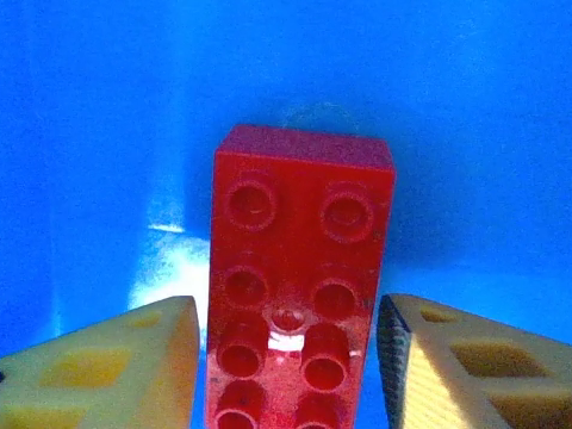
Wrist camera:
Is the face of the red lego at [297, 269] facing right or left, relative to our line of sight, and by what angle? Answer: 5° left
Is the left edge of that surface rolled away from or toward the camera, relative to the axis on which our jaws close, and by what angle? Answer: 6° away
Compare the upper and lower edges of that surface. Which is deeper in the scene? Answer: Lower
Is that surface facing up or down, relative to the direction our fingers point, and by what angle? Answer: 12° up
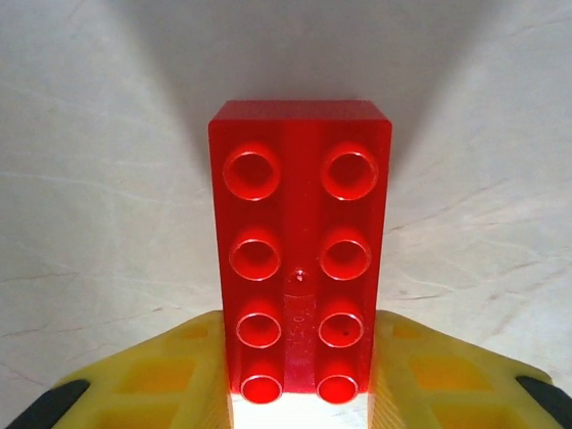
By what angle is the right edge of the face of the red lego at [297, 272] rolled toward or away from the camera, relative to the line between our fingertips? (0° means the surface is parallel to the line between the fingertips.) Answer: 1° toward
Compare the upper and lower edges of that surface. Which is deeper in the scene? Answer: Lower
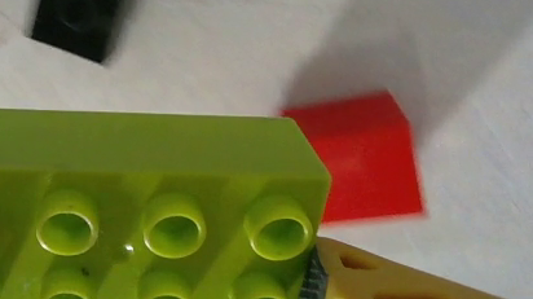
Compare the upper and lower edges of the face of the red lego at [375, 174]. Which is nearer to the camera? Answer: Upper
